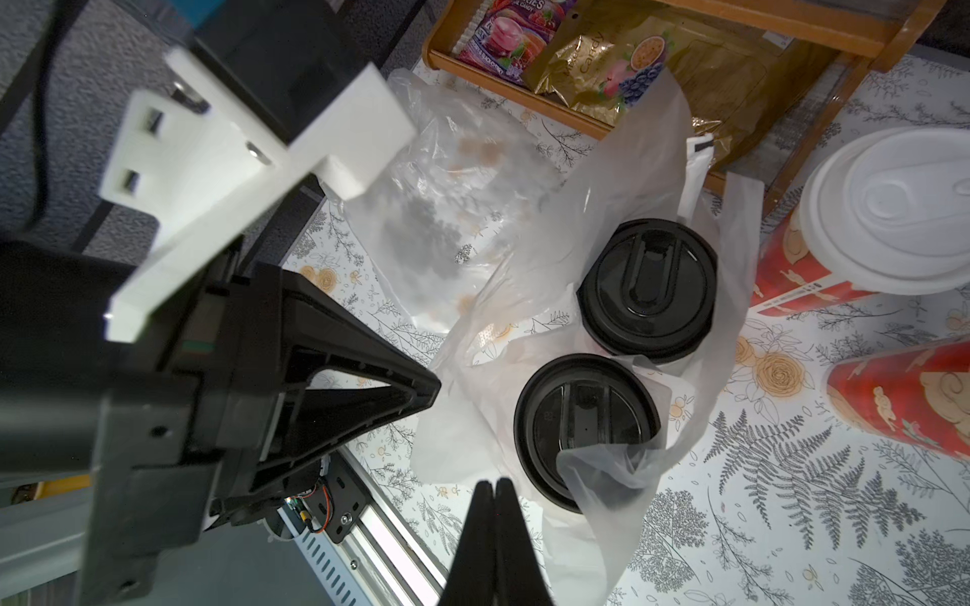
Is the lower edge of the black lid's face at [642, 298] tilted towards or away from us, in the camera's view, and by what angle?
Towards by 10 degrees
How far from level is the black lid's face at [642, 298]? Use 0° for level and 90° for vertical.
4 degrees
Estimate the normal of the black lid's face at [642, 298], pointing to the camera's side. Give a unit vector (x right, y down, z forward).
[-0.34, -0.16, -0.93]
